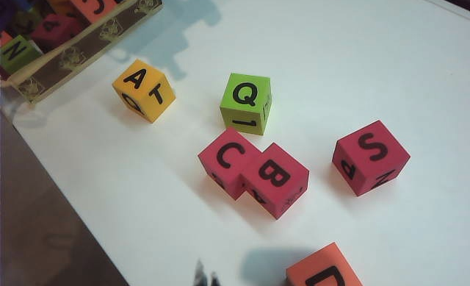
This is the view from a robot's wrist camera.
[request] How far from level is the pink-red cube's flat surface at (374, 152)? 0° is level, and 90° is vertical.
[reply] 1°
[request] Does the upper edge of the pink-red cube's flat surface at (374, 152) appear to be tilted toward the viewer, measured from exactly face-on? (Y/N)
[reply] N
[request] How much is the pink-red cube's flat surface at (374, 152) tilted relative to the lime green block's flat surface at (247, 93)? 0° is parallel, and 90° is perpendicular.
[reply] 1°
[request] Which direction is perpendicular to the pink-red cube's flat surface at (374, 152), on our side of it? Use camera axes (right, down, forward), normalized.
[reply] [-0.16, -0.48, -0.86]
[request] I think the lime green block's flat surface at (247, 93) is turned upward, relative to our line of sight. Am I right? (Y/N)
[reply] Y
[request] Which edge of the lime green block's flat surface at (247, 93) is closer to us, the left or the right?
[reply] The right edge
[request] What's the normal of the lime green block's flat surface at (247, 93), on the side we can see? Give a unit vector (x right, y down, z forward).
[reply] [-0.15, -0.48, -0.87]
